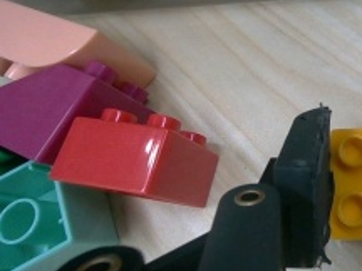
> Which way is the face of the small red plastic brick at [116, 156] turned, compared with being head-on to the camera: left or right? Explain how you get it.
Normal (right, down, forward): [-0.50, -0.35, -0.79]
Result: Left.
